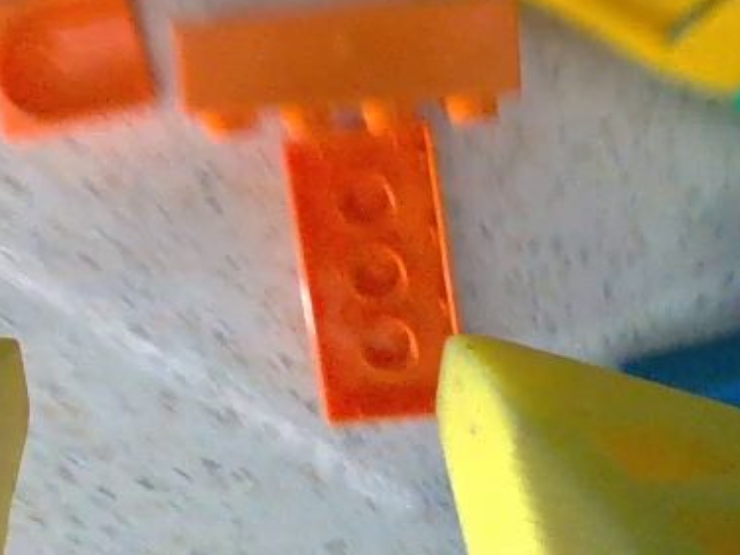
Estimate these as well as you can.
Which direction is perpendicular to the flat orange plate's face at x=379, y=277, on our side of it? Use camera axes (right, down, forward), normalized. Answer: x=0.08, y=0.30, z=-0.95
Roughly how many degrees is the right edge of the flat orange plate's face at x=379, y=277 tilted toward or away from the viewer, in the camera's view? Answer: Away from the viewer by 6 degrees.
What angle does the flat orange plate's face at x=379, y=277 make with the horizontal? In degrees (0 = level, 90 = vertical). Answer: 4 degrees.
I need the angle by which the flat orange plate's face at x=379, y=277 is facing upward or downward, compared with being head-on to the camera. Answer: Downward by 18 degrees.
